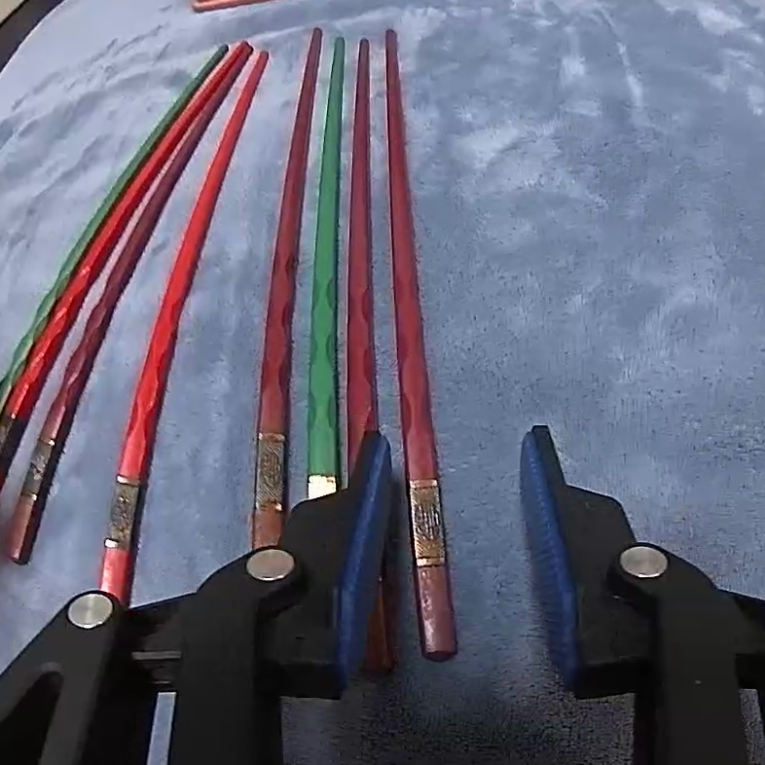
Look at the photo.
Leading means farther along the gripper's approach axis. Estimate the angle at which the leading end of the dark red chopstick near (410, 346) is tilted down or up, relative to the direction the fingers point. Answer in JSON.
{"direction": "up", "degrees": 39}

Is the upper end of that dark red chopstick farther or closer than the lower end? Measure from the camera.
Farther.

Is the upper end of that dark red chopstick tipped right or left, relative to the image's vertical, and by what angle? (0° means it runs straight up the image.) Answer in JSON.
{"direction": "left", "degrees": 5}

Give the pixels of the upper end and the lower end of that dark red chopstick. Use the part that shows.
(389, 30) and (441, 660)

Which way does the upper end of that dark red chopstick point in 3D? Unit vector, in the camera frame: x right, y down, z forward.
(-0.05, -0.88, 0.48)

